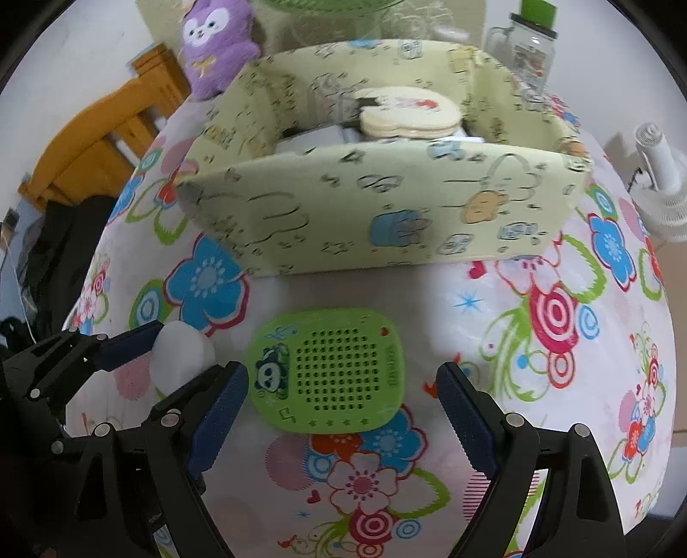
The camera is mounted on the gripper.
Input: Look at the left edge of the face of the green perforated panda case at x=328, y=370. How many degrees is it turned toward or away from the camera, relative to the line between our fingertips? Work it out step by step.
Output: Normal (right, down, forward): [-0.11, -0.41, -0.91]
Line between the fingertips: [1.00, 0.00, 0.01]
Result: 7 degrees away from the camera.
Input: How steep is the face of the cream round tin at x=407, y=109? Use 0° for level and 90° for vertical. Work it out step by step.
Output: Normal (right, down, forward): [-0.09, -0.43, -0.90]
Up: [-0.10, -0.39, -0.91]
Result: 2 degrees.
